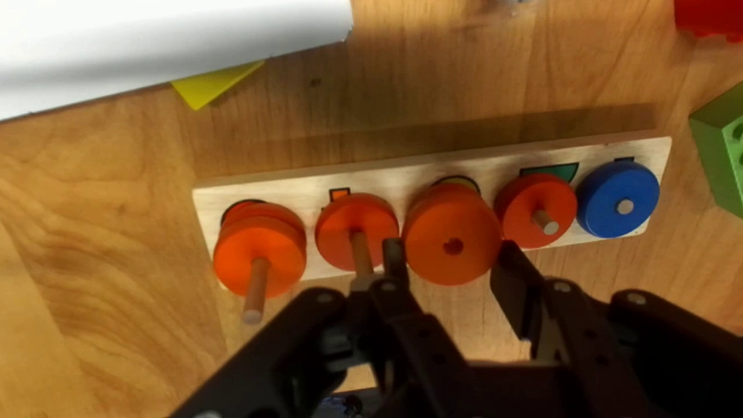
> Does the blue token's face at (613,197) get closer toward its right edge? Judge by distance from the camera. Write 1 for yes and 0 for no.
0
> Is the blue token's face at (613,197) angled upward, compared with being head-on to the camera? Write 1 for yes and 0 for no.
0
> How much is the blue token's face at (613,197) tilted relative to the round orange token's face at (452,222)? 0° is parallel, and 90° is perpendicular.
14 degrees
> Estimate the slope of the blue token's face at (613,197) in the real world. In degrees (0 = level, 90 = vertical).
1 degree
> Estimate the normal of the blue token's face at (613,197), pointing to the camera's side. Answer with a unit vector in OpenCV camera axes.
(0.10, 0.49, -0.87)
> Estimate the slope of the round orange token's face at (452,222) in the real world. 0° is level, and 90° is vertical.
14 degrees
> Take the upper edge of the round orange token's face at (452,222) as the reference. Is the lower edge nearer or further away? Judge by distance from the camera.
Further away
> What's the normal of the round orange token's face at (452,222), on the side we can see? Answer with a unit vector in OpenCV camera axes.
(0.00, 0.28, -0.96)
